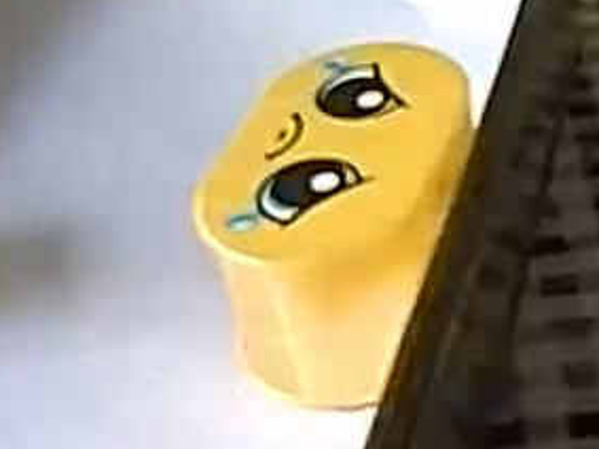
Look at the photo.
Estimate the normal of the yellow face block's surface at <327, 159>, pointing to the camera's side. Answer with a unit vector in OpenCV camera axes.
(-0.20, -0.77, -0.60)

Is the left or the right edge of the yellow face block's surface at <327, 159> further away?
left

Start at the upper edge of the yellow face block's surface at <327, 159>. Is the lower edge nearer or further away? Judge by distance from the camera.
nearer

